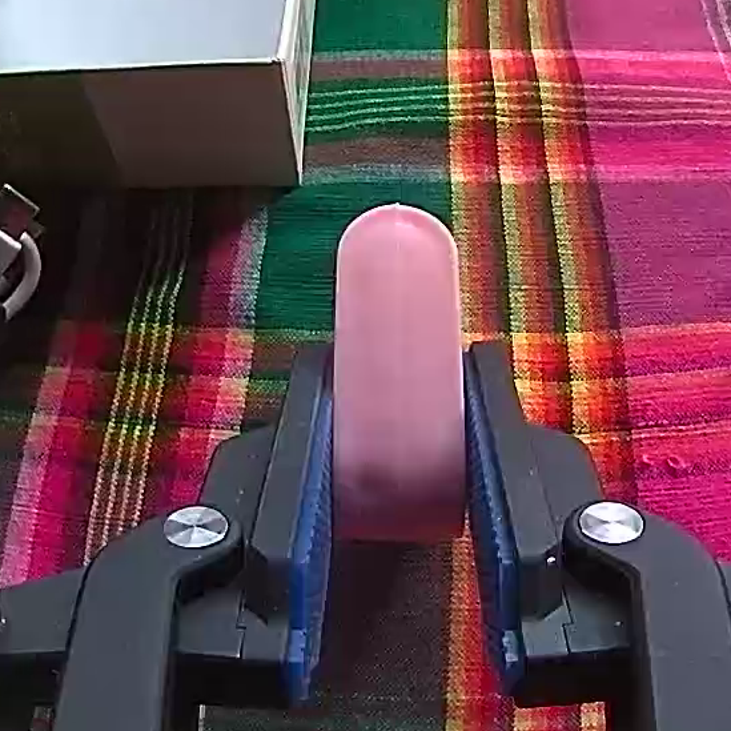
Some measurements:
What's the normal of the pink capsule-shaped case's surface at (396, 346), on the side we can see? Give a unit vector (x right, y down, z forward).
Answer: (-0.10, -0.29, -0.95)
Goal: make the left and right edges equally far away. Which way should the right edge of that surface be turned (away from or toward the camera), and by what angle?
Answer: turn it away from the camera by 4°
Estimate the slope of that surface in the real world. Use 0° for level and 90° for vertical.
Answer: 10°
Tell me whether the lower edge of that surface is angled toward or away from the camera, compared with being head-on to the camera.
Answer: toward the camera
